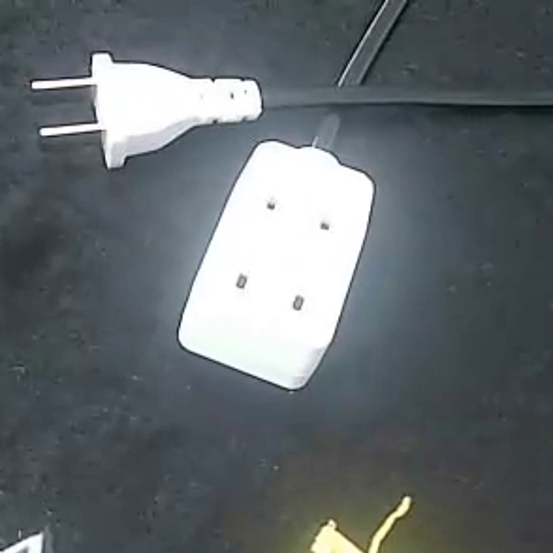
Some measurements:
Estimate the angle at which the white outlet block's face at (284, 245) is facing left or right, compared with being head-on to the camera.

16 degrees right

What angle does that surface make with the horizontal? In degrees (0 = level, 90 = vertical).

1 degree

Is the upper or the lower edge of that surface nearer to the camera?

lower

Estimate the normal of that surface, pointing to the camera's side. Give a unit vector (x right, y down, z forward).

[0.23, -0.52, -0.82]

